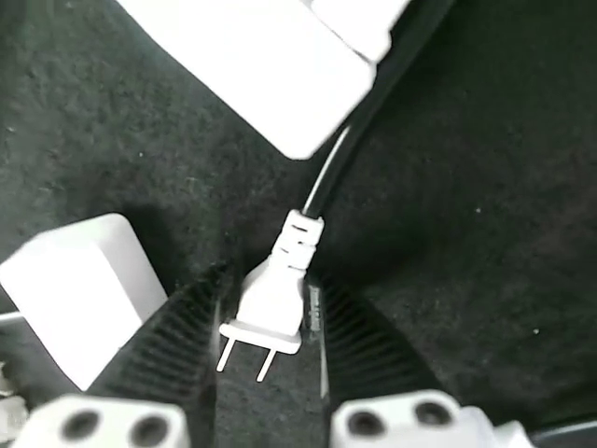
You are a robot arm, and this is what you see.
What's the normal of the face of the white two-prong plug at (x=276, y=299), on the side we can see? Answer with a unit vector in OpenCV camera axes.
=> (-0.08, 0.32, -0.94)
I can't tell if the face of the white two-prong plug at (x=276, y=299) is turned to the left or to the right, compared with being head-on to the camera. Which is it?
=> to the left
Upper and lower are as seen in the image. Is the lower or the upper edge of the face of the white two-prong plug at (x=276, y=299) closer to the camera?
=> the upper edge
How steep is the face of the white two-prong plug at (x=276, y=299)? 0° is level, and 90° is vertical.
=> 9 degrees
